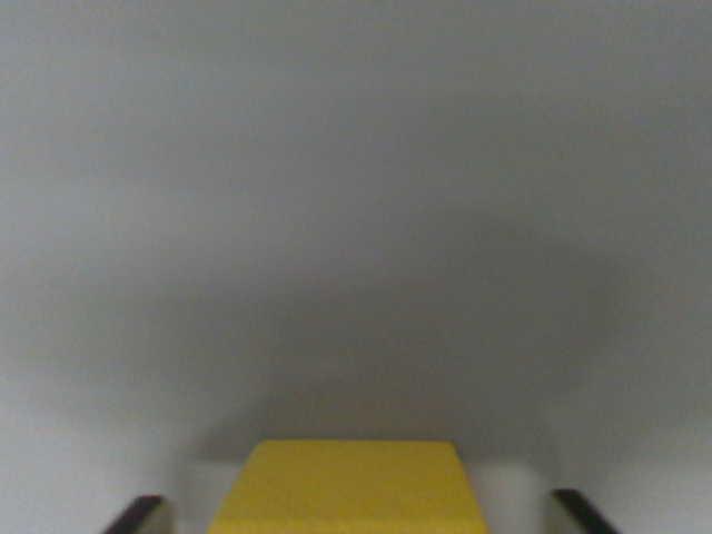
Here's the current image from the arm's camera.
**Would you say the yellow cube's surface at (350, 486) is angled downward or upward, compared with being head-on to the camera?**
up

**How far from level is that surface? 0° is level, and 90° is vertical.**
89°

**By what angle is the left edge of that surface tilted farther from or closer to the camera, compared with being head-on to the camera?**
2° closer

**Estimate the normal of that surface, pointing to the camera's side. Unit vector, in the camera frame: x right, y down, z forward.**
[0.02, -1.00, -0.07]

